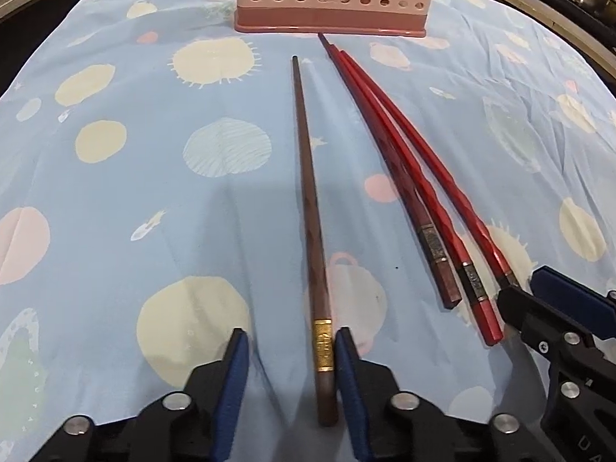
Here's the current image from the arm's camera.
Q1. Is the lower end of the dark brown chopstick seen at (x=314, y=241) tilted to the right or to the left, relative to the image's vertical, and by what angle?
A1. 5° right

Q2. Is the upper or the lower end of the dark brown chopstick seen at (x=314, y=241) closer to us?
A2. Lower

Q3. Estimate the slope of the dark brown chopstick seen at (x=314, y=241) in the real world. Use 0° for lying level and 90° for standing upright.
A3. 1°

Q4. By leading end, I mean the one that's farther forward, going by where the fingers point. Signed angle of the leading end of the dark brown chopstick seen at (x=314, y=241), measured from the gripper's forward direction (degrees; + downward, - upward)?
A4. -44

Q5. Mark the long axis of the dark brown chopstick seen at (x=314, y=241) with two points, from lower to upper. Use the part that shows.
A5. (x=328, y=426) and (x=294, y=56)

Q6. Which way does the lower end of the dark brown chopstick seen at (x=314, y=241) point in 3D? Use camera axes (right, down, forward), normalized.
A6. [0.07, 0.83, -0.55]

